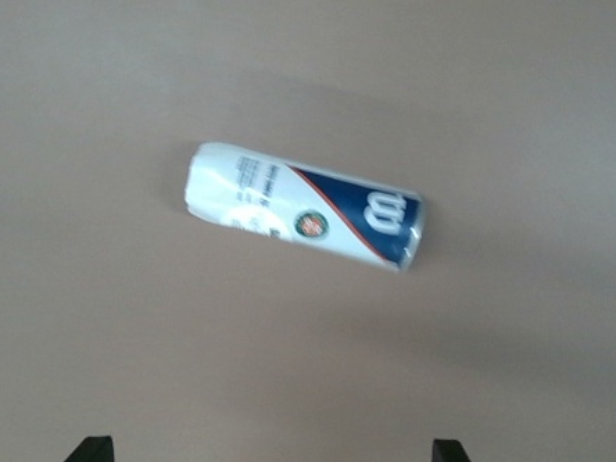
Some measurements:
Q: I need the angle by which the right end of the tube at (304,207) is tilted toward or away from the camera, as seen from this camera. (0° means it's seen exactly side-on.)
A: Toward by 3°.
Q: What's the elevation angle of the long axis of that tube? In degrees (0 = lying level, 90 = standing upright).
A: 3°.
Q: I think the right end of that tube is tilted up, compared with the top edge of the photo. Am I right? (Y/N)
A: N
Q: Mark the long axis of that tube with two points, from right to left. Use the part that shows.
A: (421,239) and (186,176)
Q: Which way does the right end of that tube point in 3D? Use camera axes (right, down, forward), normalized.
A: x=0.97, y=0.26, z=-0.03
